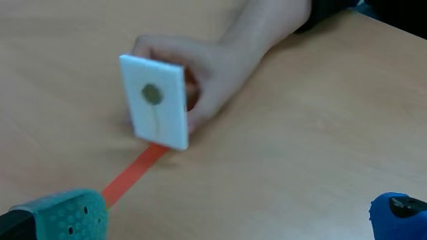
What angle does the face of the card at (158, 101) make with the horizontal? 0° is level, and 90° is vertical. 73 degrees
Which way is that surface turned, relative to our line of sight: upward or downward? down
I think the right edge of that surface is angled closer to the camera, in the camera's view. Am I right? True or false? true
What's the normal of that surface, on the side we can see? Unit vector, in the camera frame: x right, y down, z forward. [-0.40, 0.43, -0.81]
